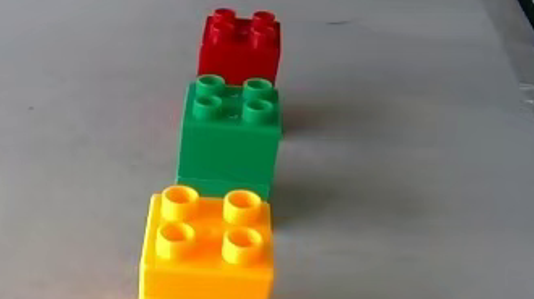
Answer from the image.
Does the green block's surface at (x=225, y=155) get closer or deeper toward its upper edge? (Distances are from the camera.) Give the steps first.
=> Normal (right, down, forward): x=0.07, y=0.43, z=-0.90
Result: Closer.
